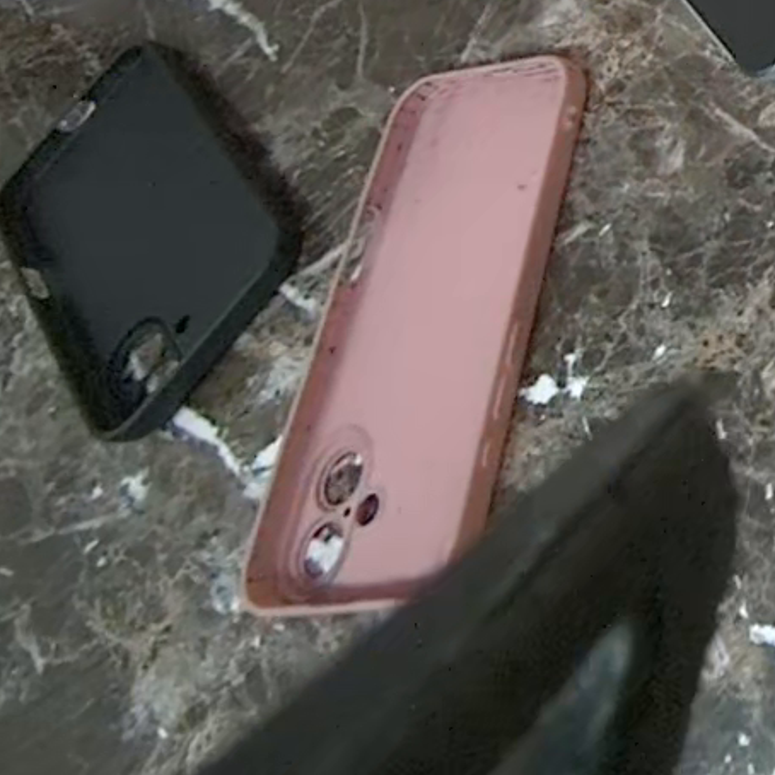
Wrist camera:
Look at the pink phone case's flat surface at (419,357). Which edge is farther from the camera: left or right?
The left edge.
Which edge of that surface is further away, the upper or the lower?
The upper edge.
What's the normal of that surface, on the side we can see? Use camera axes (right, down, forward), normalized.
[-0.76, -0.16, -0.63]
